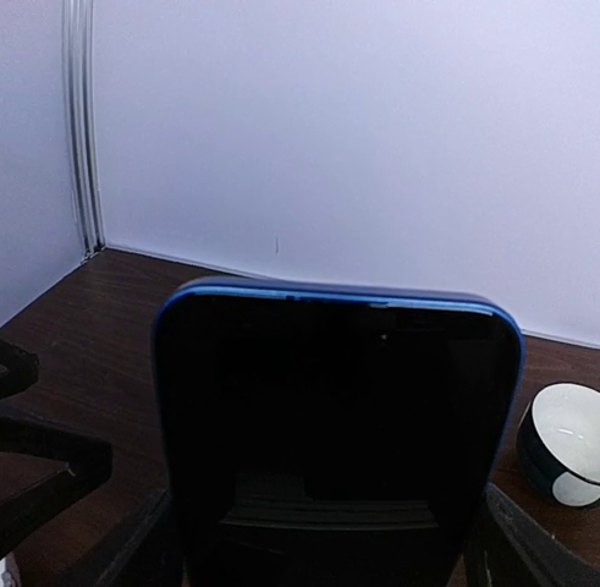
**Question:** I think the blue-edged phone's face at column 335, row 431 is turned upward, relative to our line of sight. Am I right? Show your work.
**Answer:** Normal (right, down, forward): (-0.03, 0.23, -0.97)
Result: no

